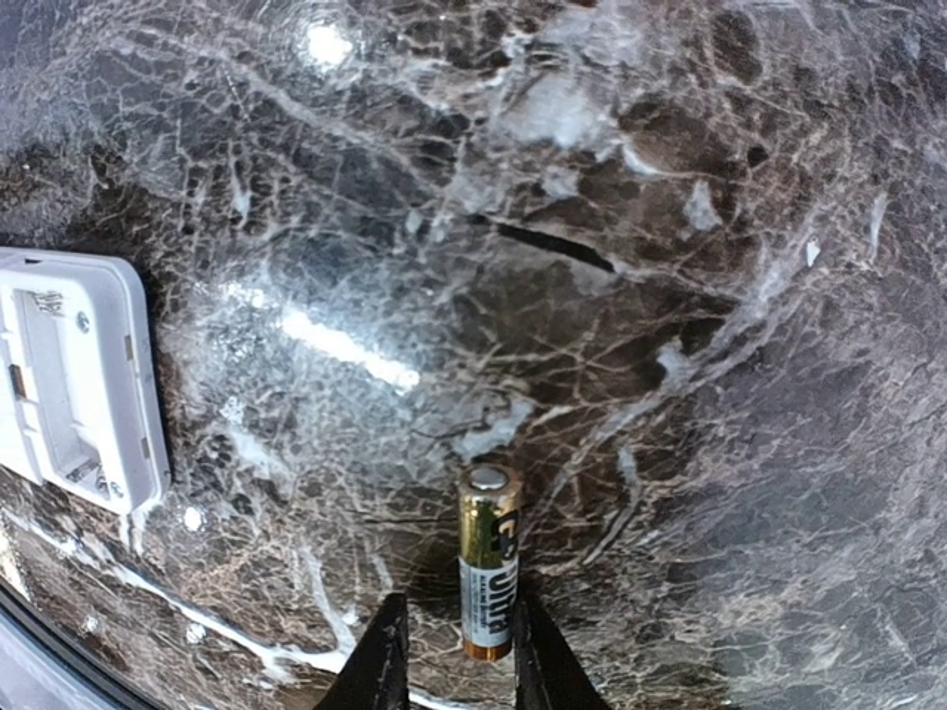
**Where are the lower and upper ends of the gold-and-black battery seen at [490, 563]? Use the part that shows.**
[485, 660] and [493, 466]

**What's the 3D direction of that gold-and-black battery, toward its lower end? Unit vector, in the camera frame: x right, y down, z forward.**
(-0.01, 0.95, 0.32)

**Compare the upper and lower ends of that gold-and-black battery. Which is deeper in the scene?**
lower

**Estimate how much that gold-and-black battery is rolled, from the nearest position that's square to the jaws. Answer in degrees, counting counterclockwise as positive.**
0

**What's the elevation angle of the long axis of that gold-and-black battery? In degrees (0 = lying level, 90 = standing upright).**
2 degrees

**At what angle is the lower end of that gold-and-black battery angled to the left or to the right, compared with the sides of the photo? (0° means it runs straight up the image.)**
2 degrees left

